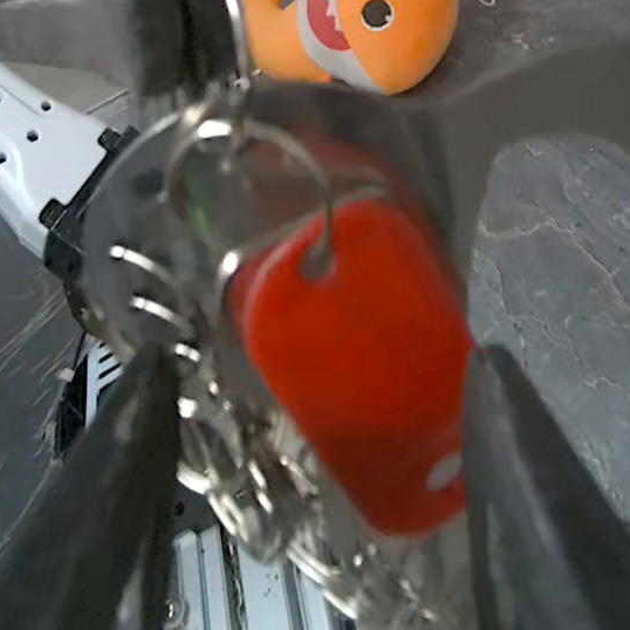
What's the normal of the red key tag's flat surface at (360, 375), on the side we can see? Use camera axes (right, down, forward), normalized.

x=0.17, y=0.50, z=-0.85

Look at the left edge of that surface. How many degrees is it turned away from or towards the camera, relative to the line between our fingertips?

Towards the camera by 10°.

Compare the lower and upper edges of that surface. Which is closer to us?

The upper edge.

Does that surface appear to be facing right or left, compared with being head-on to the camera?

Right.

